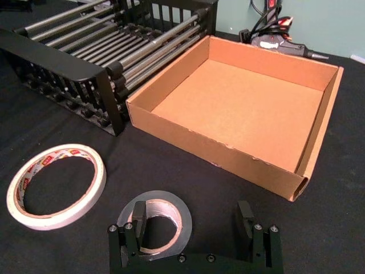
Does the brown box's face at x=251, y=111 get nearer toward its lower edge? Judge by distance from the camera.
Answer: Yes
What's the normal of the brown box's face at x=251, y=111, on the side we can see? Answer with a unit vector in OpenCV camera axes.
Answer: (-0.03, -0.68, -0.73)
